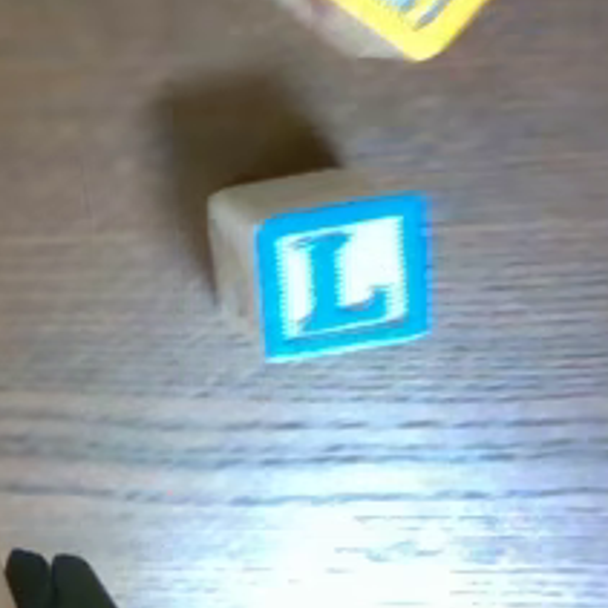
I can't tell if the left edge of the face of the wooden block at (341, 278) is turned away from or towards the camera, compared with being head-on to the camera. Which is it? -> towards the camera
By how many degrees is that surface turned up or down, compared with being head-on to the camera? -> 19 degrees down
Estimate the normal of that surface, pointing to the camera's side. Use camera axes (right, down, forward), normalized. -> (0.35, 0.33, -0.88)
